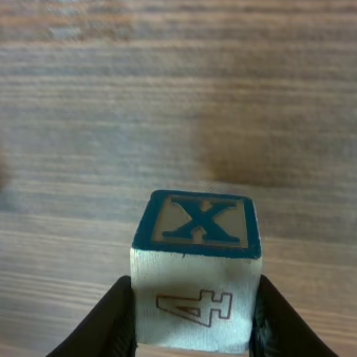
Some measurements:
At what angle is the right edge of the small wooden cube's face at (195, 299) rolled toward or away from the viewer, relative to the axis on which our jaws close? 6 deg toward the viewer.
